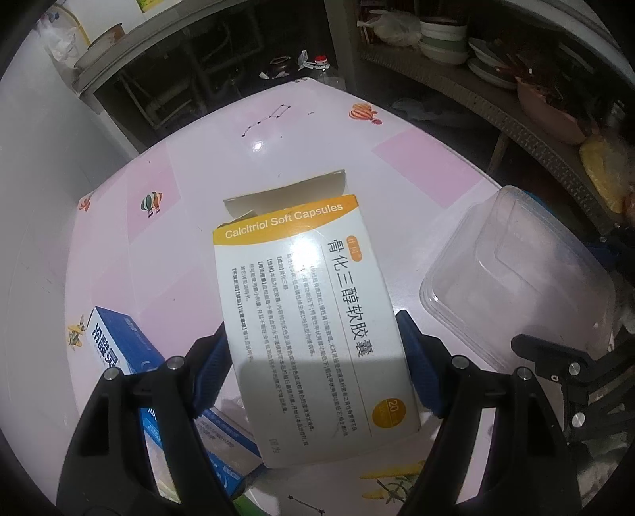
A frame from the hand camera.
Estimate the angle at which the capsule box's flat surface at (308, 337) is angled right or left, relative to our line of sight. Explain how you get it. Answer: Normal (right, down, forward): x=-0.04, y=-0.29, z=-0.96
Result: 4 degrees left
